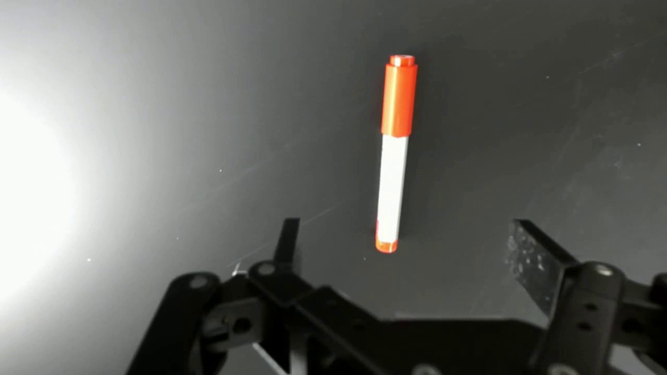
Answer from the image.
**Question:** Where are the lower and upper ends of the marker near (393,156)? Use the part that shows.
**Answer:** (385,252) and (402,55)

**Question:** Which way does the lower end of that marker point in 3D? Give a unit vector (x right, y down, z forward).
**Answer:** [-0.01, 0.89, 0.46]

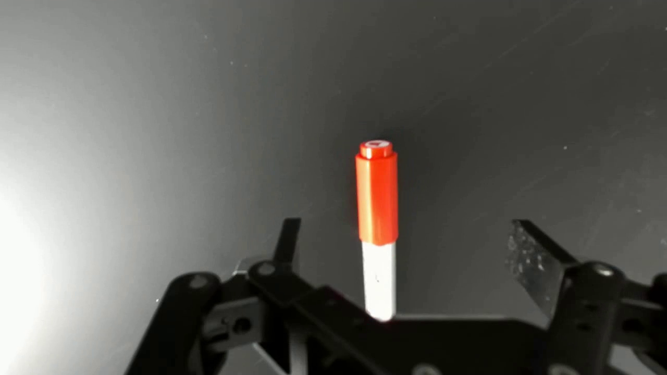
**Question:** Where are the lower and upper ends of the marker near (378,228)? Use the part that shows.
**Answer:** (381,321) and (375,140)

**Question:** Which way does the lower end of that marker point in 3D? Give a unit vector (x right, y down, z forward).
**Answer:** [0.07, 0.92, 0.39]

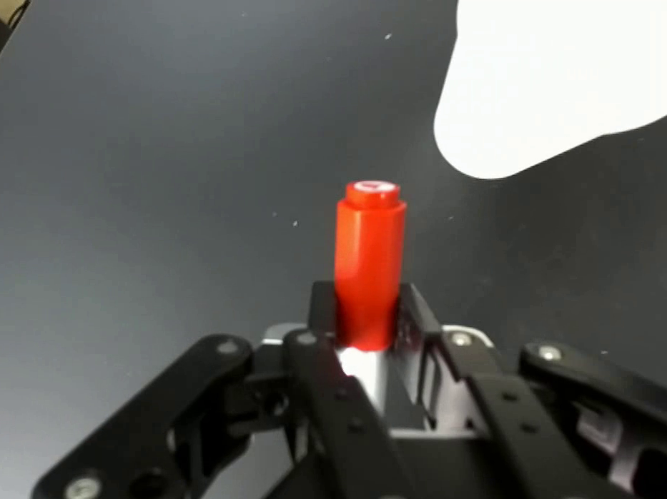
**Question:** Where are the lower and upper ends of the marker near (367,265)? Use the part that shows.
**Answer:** (365,350) and (369,180)

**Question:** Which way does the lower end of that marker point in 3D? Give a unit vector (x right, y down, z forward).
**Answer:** [0.00, 0.97, 0.25]

